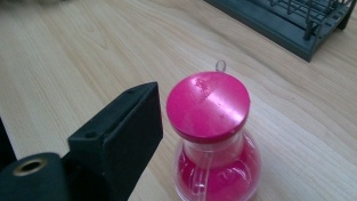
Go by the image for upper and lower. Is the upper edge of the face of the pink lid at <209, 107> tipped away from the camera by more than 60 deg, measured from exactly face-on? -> no
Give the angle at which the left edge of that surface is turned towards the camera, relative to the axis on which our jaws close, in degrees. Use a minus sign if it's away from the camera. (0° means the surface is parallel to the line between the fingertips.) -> 0
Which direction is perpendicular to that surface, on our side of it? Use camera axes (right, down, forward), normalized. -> x=-0.17, y=-0.61, z=-0.77
